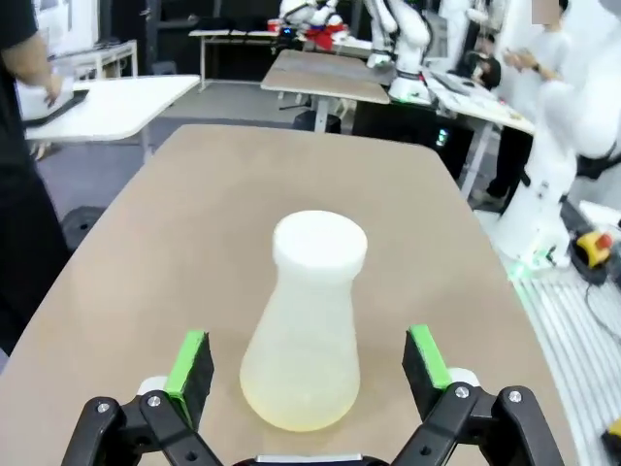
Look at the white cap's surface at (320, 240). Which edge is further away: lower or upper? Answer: upper
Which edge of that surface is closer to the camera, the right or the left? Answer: left
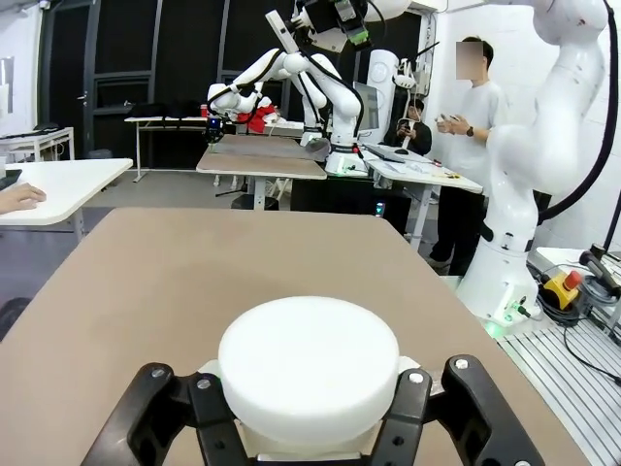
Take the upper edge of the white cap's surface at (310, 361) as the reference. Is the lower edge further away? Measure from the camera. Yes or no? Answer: no
